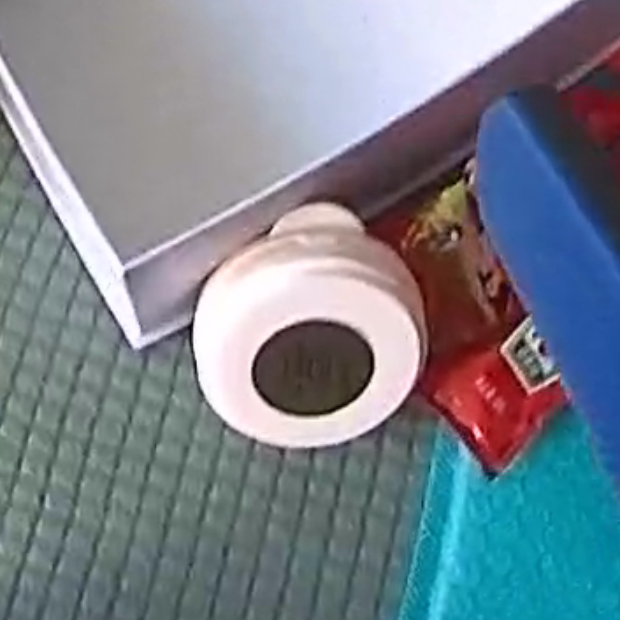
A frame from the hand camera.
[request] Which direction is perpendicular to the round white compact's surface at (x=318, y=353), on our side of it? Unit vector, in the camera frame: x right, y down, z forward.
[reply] x=0.10, y=0.47, z=-0.87
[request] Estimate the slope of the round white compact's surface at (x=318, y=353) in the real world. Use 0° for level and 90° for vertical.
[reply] 43°
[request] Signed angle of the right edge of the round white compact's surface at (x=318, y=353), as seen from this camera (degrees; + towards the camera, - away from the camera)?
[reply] -7
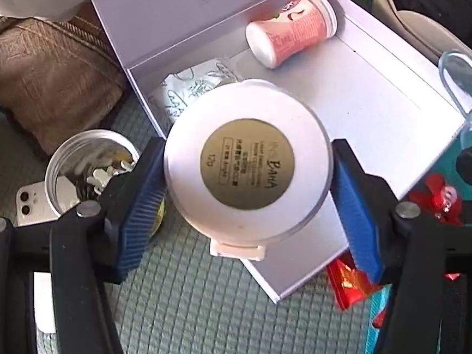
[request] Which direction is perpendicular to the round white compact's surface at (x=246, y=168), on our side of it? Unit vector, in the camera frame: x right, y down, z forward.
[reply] x=-0.10, y=0.03, z=-0.99
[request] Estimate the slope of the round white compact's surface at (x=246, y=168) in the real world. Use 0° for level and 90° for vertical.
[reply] 21°
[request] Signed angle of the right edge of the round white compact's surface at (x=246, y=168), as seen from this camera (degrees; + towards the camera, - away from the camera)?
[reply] 4
